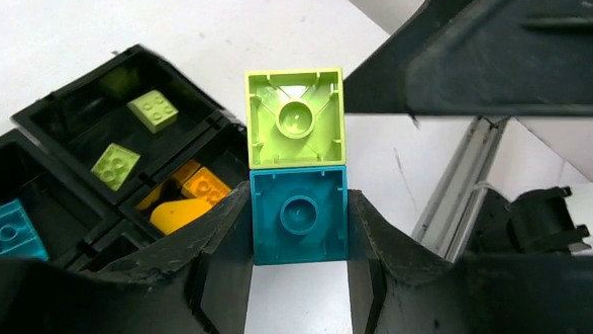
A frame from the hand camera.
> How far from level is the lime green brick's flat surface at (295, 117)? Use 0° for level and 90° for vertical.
38 degrees
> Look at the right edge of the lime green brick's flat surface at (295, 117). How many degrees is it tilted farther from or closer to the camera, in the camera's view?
closer by 4 degrees
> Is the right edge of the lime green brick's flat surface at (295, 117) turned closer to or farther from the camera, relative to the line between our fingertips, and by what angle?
closer by 1 degree
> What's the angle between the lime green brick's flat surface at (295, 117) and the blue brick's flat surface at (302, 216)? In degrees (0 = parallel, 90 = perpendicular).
2 degrees
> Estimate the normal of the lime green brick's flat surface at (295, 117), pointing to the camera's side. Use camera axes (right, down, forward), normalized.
(-0.07, 0.04, -1.00)
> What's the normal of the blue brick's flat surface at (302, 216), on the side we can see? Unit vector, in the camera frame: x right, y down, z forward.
(-0.04, 0.05, -1.00)
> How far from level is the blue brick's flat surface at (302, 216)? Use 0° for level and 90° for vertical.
37 degrees
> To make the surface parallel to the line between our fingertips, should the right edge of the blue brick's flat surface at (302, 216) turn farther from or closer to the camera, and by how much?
turn it closer to the camera by 1 degree
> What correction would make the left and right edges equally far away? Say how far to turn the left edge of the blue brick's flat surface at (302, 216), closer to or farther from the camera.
turn it closer to the camera by 1 degree
